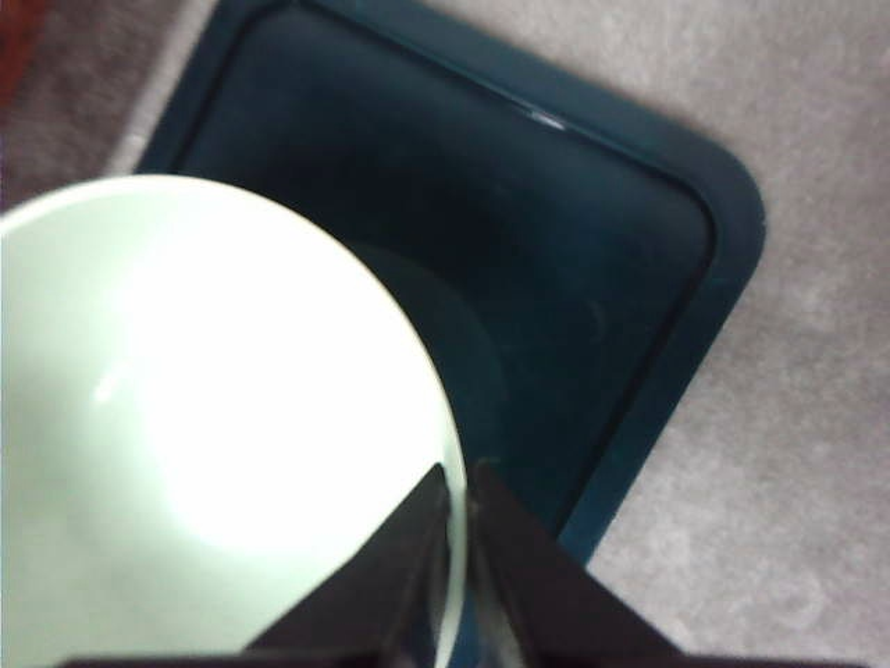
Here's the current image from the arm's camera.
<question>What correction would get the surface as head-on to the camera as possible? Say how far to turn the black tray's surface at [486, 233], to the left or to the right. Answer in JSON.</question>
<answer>{"turn": "right", "degrees": 5}</answer>
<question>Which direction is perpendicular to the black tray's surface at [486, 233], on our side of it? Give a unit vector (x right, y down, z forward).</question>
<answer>x=-0.15, y=0.01, z=-0.99</answer>
